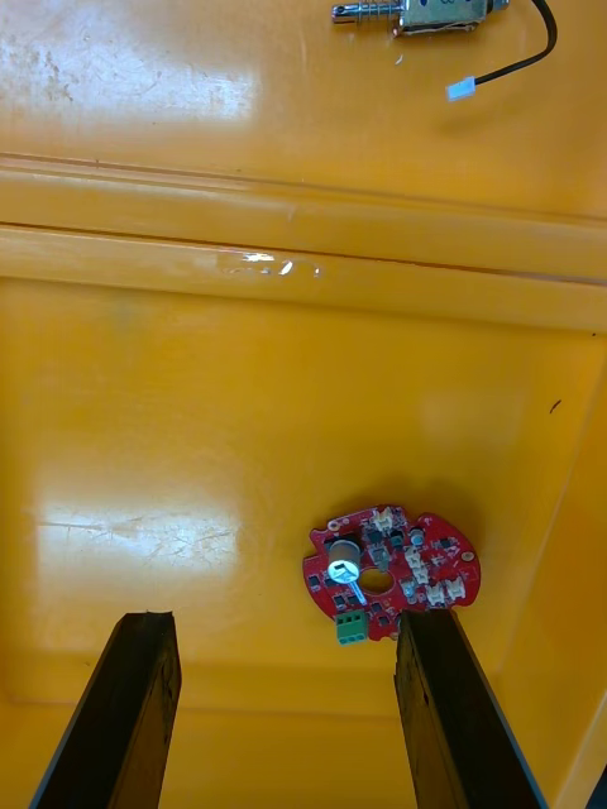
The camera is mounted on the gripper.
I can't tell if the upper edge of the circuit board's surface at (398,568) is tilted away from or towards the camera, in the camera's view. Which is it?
towards
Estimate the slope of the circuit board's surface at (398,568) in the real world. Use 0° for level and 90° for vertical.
10 deg
